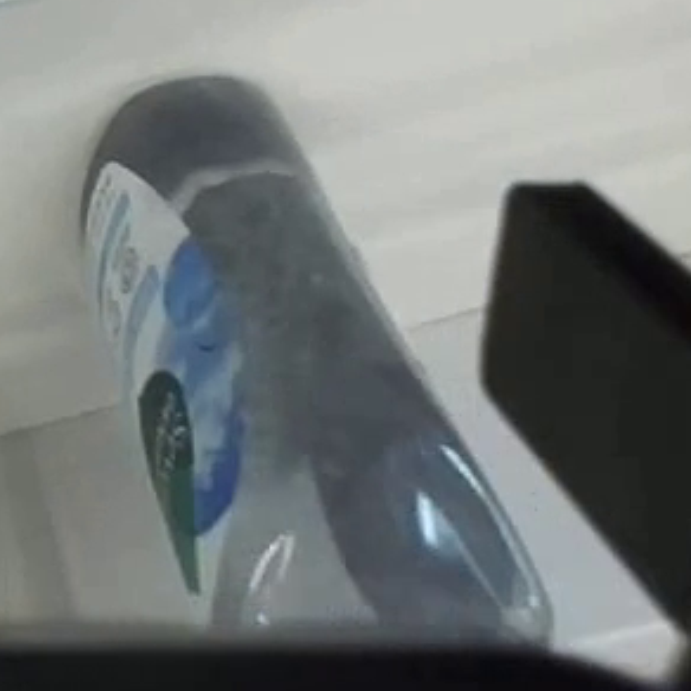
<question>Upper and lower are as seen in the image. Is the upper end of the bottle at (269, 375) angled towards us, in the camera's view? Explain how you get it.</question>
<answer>Ends: upper (144, 91); lower (407, 690)
Axis, lower to upper (right, down, forward): [-0.30, -0.65, 0.70]
Result: no</answer>
